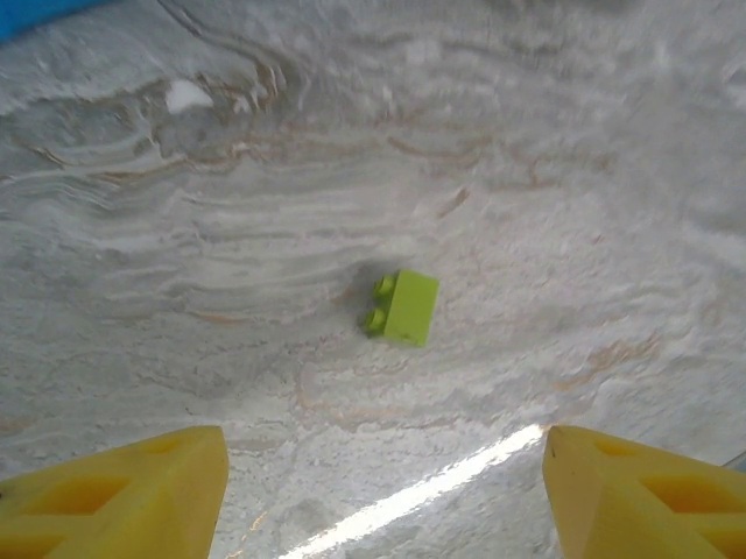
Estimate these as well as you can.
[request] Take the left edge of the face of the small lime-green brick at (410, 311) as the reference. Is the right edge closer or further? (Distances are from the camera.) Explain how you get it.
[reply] Normal (right, down, forward): x=0.20, y=-0.15, z=-0.97
Result: further
